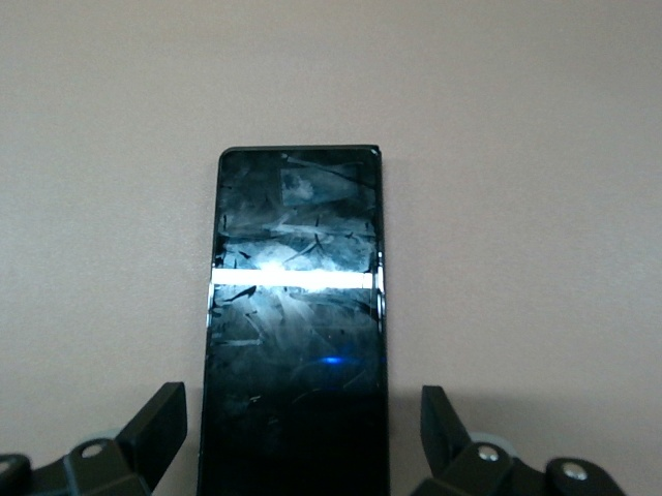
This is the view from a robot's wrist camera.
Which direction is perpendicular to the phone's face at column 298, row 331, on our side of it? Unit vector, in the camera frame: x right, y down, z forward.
[-0.01, -0.22, -0.98]
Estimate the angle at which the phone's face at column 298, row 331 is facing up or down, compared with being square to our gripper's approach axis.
19 deg up
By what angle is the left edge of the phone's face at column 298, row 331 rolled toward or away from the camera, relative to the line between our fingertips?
1 deg away from the camera
